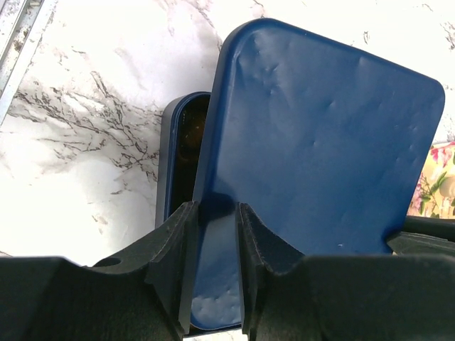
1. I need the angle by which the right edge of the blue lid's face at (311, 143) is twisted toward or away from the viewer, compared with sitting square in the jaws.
Away by 22°
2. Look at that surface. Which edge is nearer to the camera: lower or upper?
Upper
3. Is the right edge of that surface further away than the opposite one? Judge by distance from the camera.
Yes
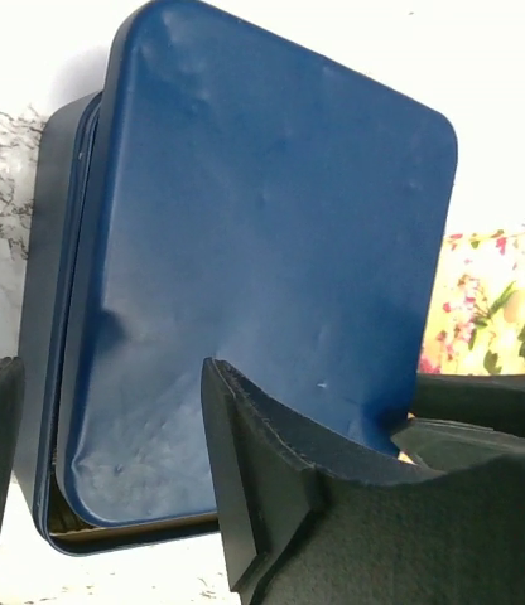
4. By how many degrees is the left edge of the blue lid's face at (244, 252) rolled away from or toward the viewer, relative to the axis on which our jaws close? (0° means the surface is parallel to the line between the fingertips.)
Toward by 28°
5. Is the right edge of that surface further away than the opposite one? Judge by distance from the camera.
Yes
